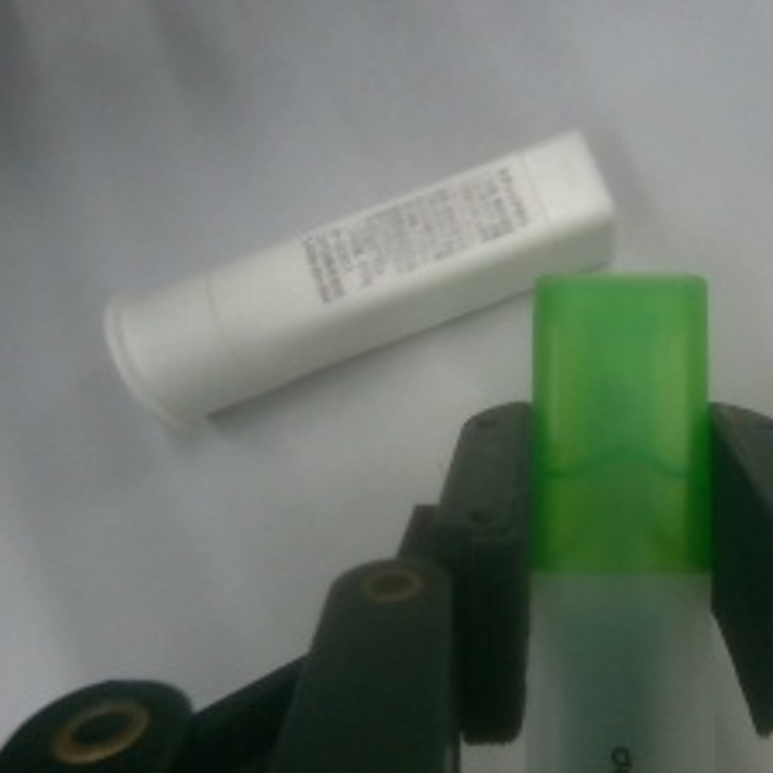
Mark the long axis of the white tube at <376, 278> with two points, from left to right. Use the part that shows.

<126, 380> and <605, 185>

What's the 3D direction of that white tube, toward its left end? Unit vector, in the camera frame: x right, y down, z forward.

(-0.91, 0.38, 0.17)

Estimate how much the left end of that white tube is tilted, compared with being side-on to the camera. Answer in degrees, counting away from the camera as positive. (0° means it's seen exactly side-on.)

8

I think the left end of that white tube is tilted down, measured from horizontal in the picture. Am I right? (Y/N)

Y

